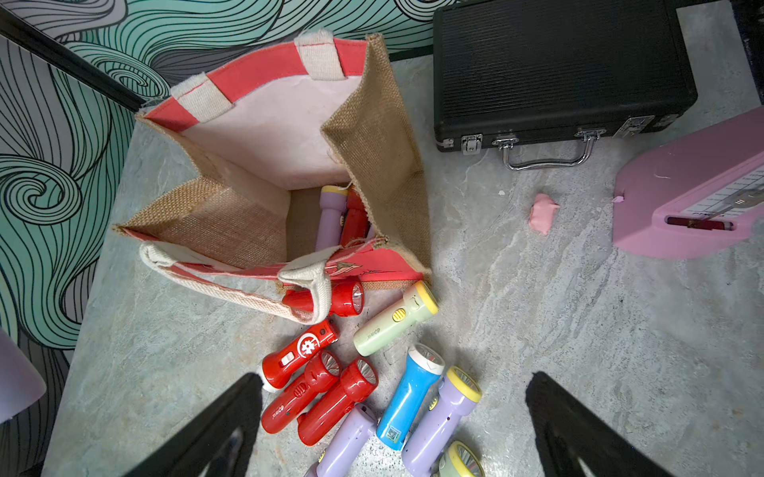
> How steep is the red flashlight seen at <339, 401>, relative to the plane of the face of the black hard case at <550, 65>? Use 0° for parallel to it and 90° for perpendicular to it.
4 deg
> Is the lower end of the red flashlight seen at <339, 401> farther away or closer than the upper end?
farther away
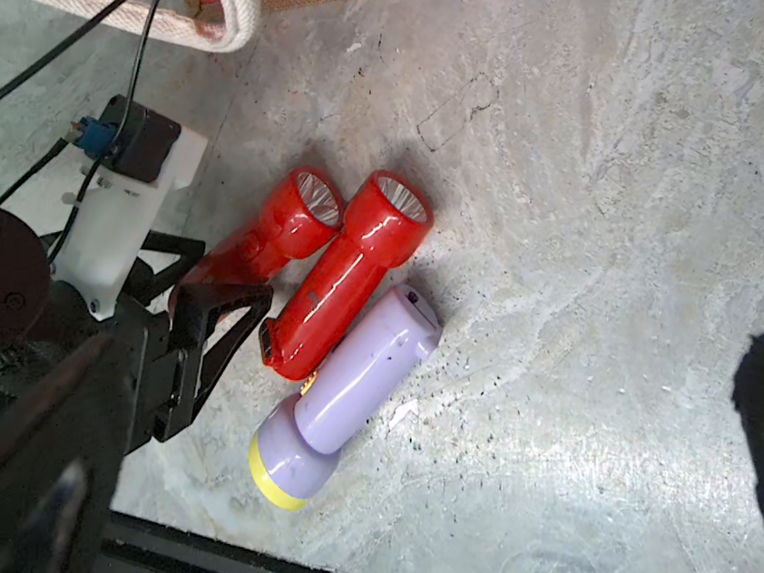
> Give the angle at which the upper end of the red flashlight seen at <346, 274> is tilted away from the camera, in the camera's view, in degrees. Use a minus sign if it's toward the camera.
-29
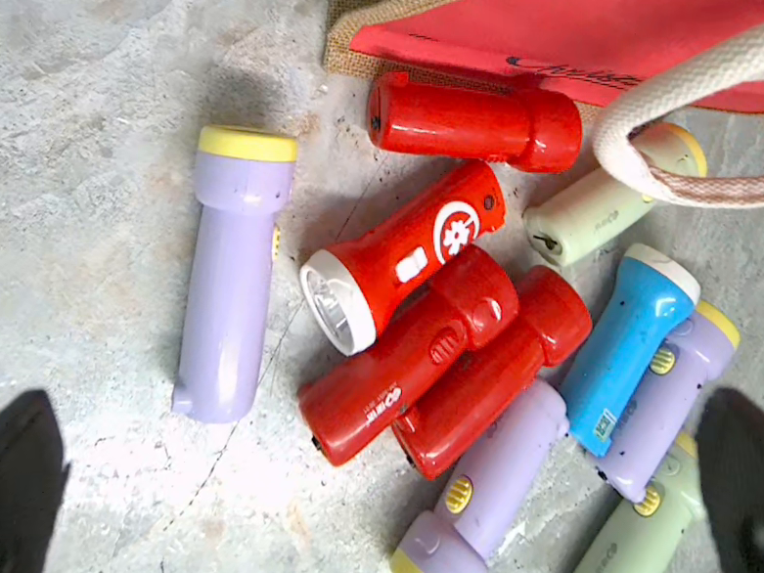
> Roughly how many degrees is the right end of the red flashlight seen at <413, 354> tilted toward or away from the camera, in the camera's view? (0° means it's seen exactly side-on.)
away from the camera by 10 deg
